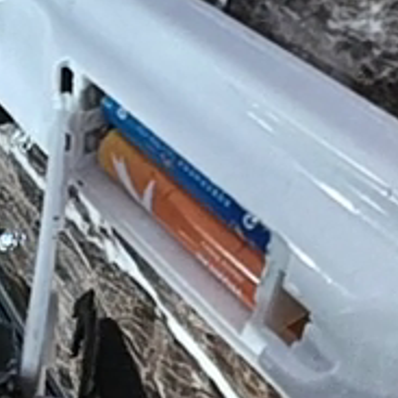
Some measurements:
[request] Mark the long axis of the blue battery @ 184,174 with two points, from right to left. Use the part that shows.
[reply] 269,244 and 100,103
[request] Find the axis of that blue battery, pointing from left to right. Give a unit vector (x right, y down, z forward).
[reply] x=0.65, y=0.56, z=-0.52
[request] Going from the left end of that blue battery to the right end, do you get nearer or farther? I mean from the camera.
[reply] Nearer.
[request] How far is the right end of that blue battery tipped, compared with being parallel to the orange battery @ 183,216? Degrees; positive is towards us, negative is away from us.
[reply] 0
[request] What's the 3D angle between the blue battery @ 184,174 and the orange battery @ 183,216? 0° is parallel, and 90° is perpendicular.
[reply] 1°.
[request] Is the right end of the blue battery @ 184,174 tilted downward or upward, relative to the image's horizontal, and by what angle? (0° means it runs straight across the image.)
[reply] Downward by 40°.
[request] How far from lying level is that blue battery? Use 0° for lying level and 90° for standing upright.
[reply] 0°.
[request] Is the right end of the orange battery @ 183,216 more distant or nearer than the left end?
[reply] Nearer.
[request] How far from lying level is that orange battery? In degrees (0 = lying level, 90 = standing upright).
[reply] 0°.
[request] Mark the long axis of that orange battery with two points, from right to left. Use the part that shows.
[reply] 266,291 and 100,141
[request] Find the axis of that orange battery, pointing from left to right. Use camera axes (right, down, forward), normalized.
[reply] x=0.64, y=0.56, z=-0.52
